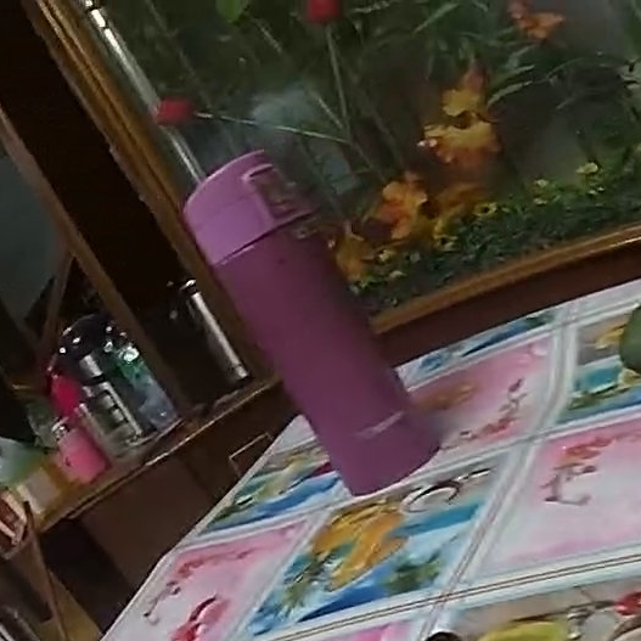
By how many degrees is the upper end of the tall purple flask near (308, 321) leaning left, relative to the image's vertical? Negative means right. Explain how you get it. Ends: upper (222, 166); lower (395, 481)
Result: 29
